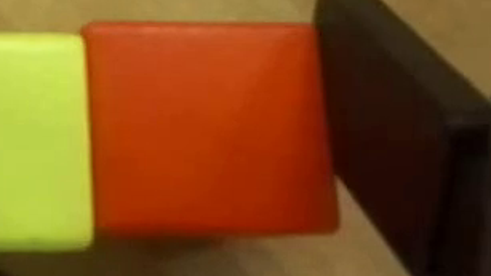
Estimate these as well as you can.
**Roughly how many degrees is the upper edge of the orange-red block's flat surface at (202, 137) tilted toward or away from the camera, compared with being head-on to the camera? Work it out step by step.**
Normal (right, down, forward): [0.31, -0.02, -0.95]
Result: Away by 1°.

